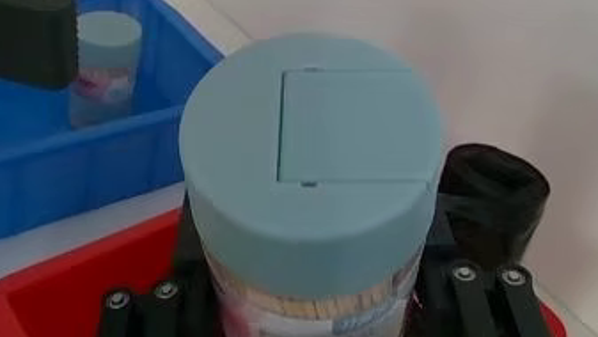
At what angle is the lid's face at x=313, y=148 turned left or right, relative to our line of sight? 3 degrees right
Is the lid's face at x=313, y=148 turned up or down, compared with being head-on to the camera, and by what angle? 38 degrees up
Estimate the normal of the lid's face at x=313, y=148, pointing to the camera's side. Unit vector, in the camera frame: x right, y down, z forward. [0.03, -0.59, -0.81]
